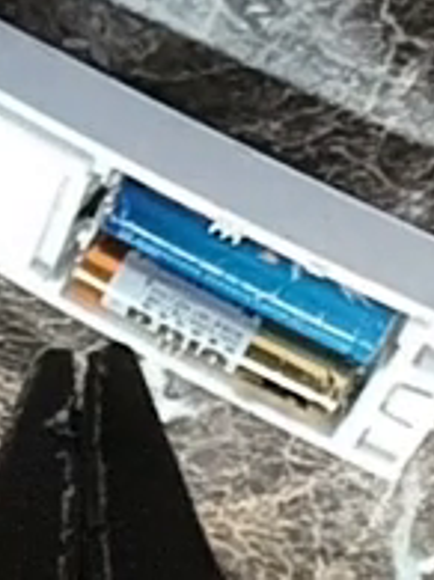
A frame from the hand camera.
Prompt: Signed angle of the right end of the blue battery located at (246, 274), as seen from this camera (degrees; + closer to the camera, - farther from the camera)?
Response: 2

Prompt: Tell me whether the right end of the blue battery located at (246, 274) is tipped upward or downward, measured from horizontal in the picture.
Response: Downward

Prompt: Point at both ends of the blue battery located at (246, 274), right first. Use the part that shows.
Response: (385, 344) and (110, 201)

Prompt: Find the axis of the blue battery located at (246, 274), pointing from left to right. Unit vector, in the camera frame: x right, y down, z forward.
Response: x=0.88, y=0.48, z=-0.04

